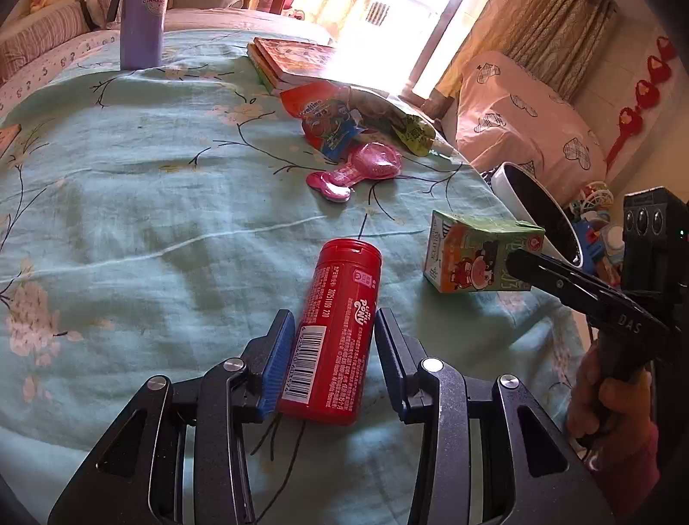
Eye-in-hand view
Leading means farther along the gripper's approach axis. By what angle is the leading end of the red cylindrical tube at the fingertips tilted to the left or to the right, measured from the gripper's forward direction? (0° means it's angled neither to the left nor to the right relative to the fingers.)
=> 16° to the right
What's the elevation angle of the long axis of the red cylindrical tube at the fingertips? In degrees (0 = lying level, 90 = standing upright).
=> 1°
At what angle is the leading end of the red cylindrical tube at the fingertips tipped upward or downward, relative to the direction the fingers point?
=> 36° upward
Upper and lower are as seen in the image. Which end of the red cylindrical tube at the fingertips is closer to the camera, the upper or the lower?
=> the lower end
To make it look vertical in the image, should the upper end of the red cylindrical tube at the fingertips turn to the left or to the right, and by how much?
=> turn it 14° to the left
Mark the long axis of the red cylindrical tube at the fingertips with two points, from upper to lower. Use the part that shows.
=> (357,239) and (312,420)
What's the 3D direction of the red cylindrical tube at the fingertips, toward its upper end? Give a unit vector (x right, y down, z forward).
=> [0.20, -0.79, 0.58]
